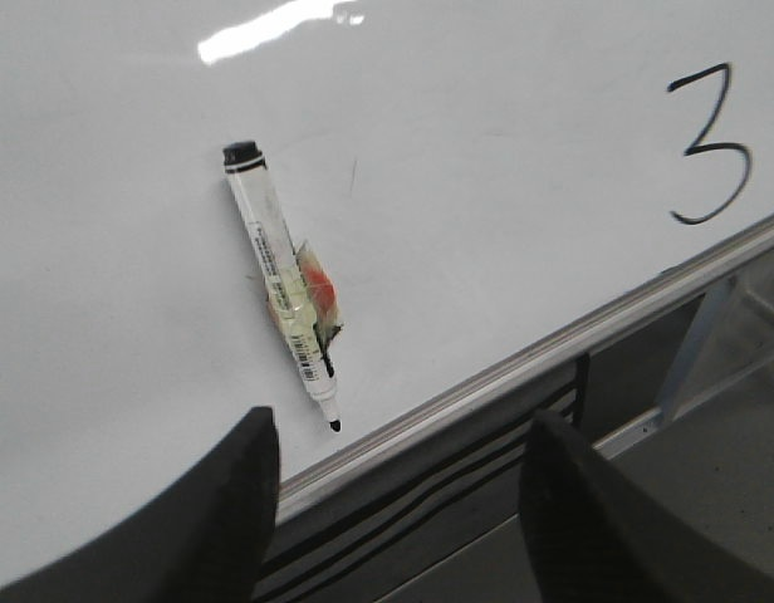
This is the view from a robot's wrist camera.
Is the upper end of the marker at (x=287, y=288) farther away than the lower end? no
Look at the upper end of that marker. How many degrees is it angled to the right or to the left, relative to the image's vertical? 19° left
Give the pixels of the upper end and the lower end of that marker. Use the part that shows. (x=236, y=142) and (x=336, y=431)
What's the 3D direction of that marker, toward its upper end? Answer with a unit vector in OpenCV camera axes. x=-0.23, y=-0.87, z=-0.44
